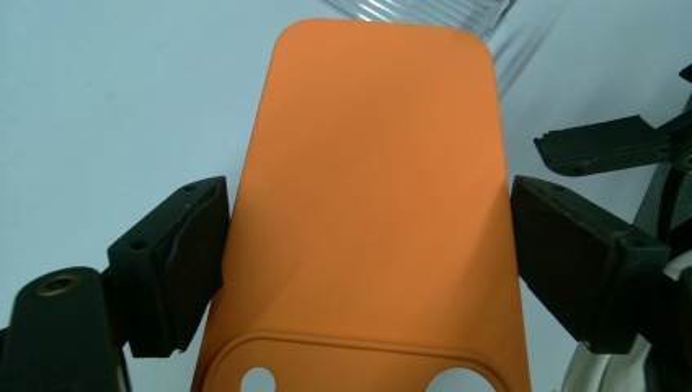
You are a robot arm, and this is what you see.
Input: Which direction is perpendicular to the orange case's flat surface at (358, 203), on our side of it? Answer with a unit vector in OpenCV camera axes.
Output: [0.03, -0.39, -0.92]
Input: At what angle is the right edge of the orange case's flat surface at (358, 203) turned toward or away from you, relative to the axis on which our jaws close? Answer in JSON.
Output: {"direction": "away", "degrees": 2}
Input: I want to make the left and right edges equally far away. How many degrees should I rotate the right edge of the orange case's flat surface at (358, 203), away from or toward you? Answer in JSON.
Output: {"turn": "toward", "degrees": 4}
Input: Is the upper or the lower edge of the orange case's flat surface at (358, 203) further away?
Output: The upper edge
